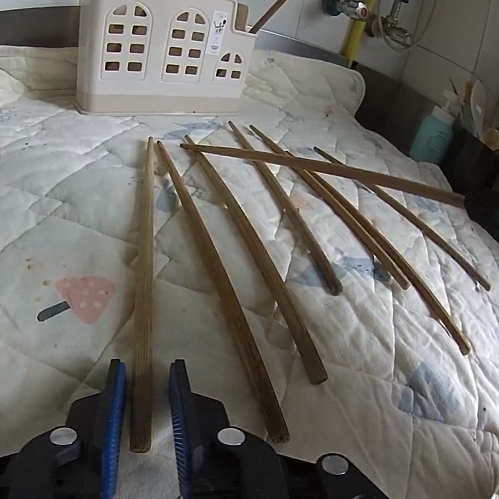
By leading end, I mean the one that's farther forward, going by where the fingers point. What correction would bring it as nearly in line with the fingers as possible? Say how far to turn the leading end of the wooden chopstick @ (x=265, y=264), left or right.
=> turn it right by 11 degrees
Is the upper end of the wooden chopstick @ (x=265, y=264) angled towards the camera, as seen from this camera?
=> no
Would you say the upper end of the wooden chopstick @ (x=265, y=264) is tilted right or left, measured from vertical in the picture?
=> left
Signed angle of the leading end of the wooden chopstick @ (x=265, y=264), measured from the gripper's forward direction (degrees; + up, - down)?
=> 33
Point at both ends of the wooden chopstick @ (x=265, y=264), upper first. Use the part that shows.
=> (x=198, y=151) and (x=322, y=382)
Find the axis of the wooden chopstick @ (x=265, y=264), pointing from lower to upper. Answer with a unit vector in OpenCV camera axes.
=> [-0.36, -0.67, 0.65]
